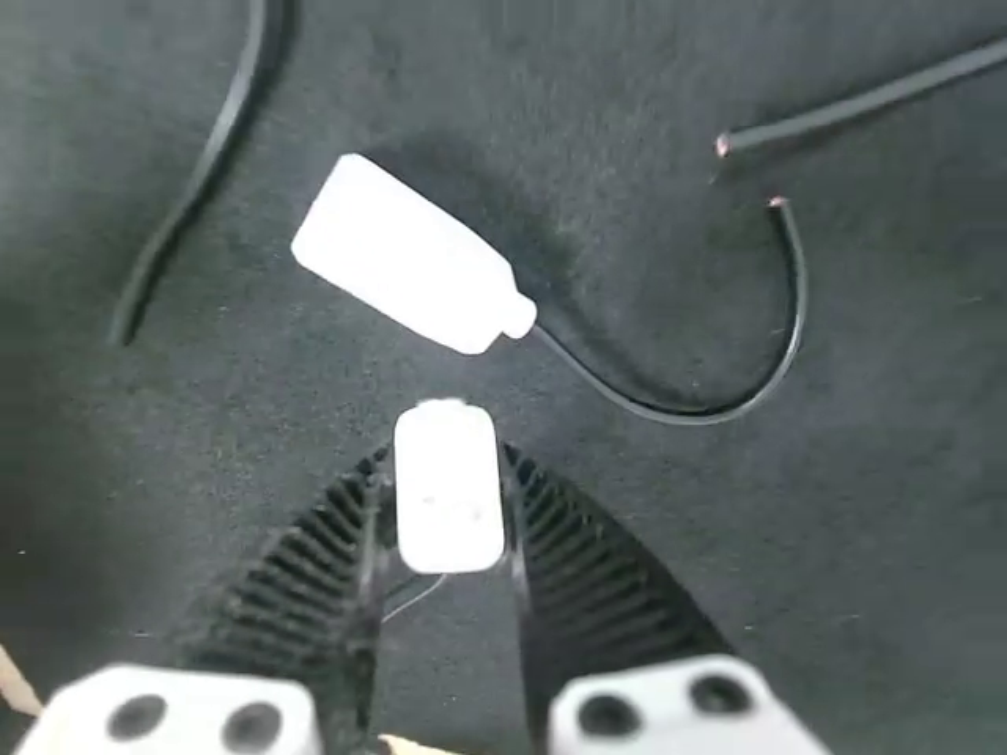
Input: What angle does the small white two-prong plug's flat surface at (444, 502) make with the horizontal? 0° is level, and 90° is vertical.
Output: 37°
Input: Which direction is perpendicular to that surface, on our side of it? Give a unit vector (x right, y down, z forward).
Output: (0.06, -0.13, -0.99)
